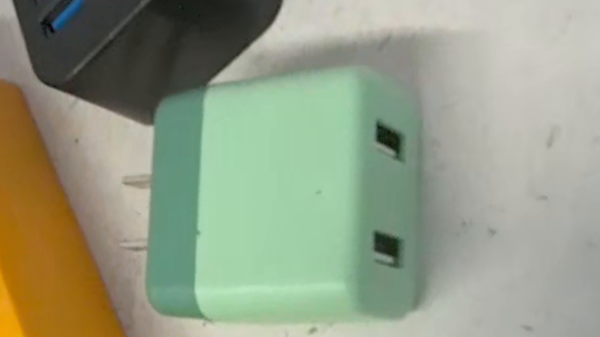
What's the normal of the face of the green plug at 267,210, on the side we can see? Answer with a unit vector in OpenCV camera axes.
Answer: [-0.49, -0.19, -0.85]
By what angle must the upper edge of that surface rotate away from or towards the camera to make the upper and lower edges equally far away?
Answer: turn it towards the camera by 10 degrees
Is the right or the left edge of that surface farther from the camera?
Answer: left
